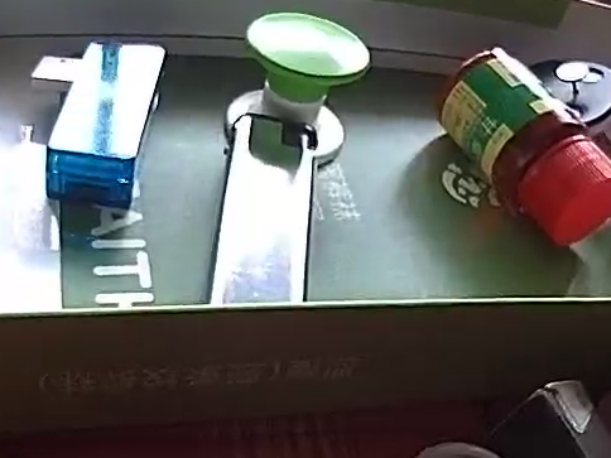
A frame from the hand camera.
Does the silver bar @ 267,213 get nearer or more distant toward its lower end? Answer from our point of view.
nearer
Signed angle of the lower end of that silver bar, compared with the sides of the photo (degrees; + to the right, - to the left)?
-5
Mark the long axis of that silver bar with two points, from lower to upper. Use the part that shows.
259,309 and 276,118
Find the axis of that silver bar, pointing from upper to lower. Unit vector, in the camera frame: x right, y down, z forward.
x=-0.03, y=0.71, z=-0.71
